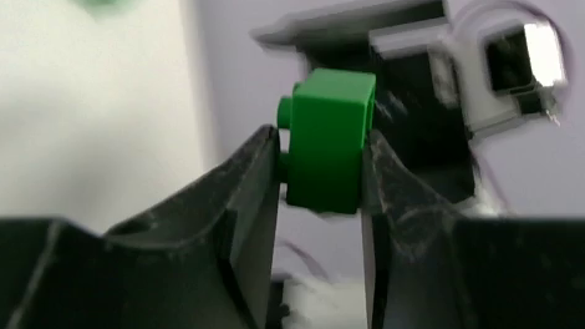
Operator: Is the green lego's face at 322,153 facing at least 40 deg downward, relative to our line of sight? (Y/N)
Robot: N
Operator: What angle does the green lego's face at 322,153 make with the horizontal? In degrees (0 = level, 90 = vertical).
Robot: 85 deg.
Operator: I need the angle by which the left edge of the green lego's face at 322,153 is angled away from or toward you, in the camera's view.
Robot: 8 deg away.
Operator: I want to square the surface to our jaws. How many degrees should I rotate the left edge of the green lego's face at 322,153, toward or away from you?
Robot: Turn it 5 deg toward me.
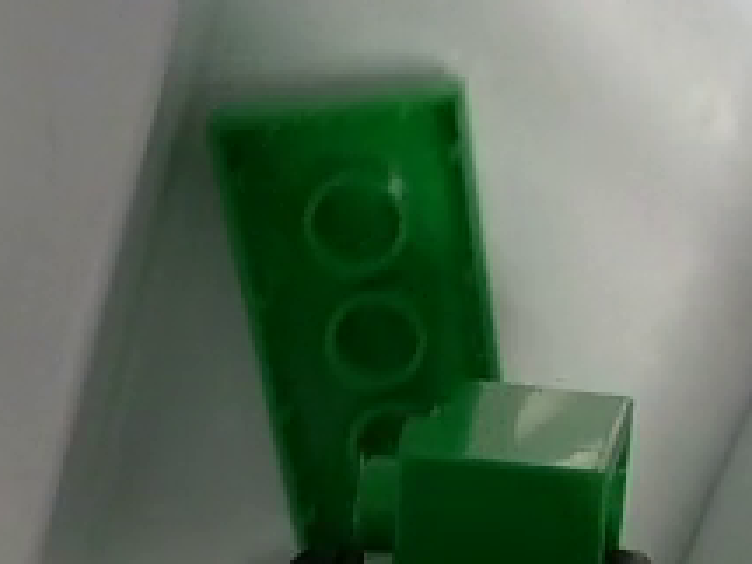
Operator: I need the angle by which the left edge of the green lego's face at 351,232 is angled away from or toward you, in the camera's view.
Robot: 2 deg toward.
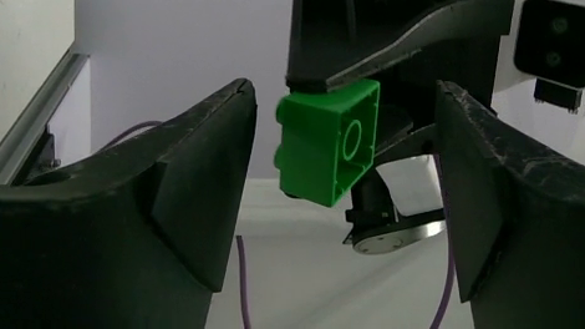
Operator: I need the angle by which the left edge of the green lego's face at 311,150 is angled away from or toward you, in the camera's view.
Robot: 33 deg away.
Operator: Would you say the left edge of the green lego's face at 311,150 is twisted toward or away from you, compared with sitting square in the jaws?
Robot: Away.
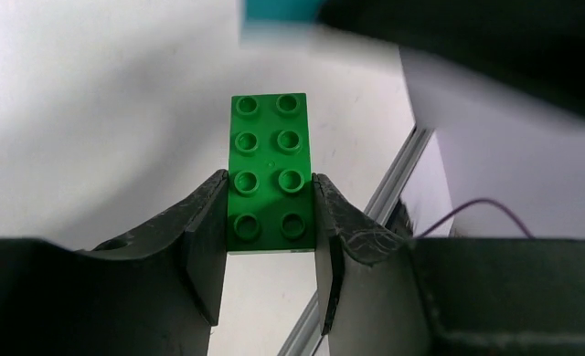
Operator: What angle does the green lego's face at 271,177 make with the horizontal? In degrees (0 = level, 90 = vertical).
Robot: 53 deg.
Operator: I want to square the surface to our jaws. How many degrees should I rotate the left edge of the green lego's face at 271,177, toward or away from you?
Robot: Turn it 2 deg away from me.
